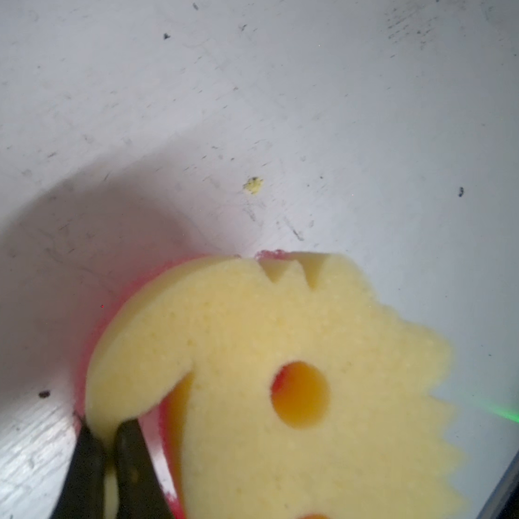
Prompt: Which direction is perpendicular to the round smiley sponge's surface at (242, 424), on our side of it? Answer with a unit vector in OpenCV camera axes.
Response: [0.57, 0.00, -0.82]

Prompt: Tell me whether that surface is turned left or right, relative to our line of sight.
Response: right

